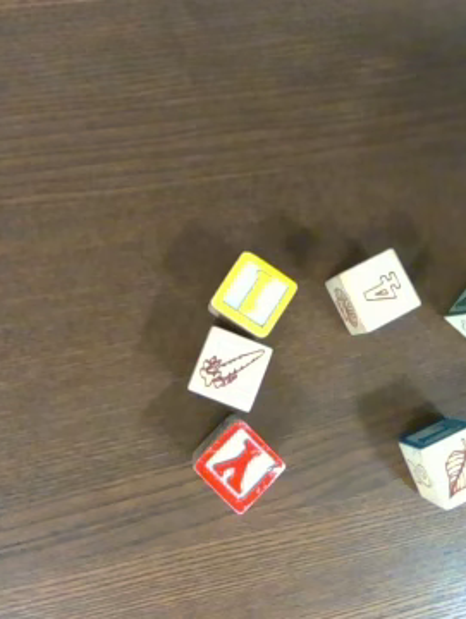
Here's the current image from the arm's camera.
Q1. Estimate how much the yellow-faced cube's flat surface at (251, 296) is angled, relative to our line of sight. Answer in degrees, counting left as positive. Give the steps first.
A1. Normal (right, down, forward): (0.08, -0.08, -0.99)
Result: -7

